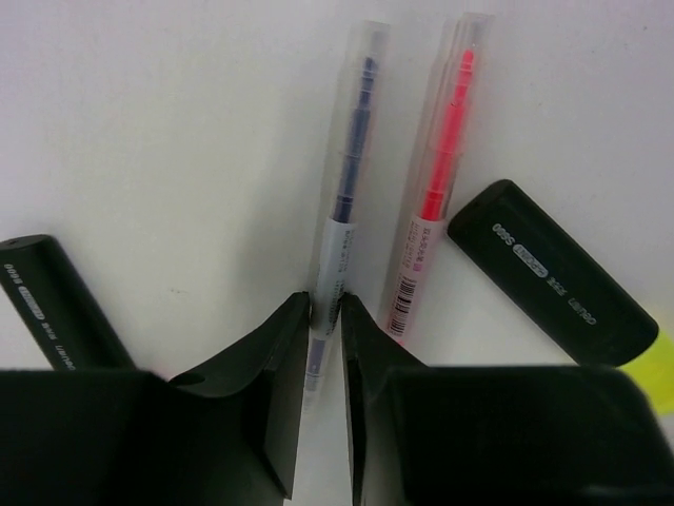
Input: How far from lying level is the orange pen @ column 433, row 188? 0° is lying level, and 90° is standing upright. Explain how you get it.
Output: Ends: upper column 475, row 13; lower column 395, row 340
Axis, lower to upper (right, down, forward): (0.14, -0.90, -0.42)
Up: (-0.10, 0.51, -0.85)
Result: 6 degrees.
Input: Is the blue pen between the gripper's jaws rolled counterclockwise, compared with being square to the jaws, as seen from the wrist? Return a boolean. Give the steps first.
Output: Ends: upper column 377, row 23; lower column 308, row 406
Axis, lower to upper (right, down, forward): (0.16, -0.88, -0.44)
Fingers: (0.00, -0.76, 0.65)
Result: False
